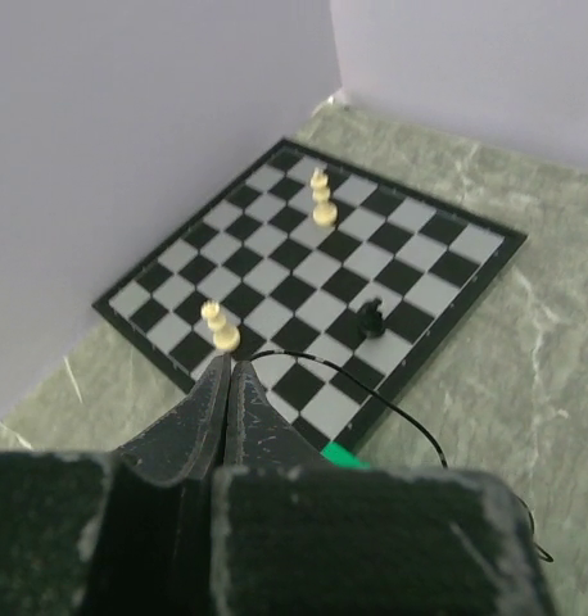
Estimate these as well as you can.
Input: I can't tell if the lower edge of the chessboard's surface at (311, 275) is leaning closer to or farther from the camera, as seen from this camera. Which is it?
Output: closer to the camera
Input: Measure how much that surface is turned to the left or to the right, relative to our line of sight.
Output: to the left by 11 degrees
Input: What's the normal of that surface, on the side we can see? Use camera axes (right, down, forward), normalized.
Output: [-0.18, -0.57, -0.80]
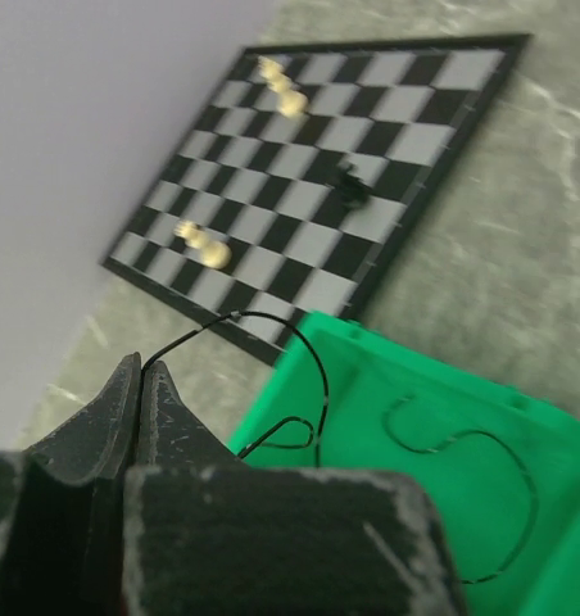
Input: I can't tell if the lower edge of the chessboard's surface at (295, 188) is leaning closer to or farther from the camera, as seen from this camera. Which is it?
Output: closer to the camera
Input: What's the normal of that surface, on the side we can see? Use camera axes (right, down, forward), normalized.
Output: [-0.42, -0.42, -0.80]
